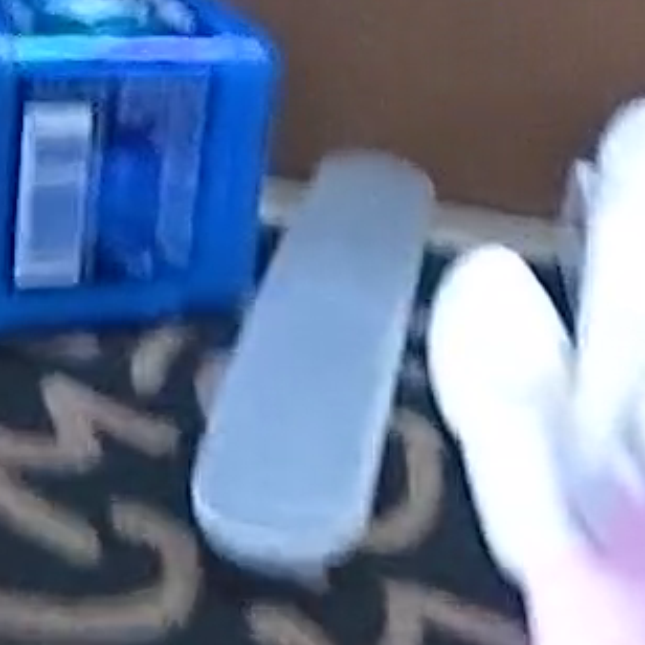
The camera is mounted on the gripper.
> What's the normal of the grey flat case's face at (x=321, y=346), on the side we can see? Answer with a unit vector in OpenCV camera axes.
[0.18, -0.83, -0.53]
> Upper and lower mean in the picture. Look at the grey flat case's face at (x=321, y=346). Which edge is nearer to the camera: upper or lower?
the lower edge
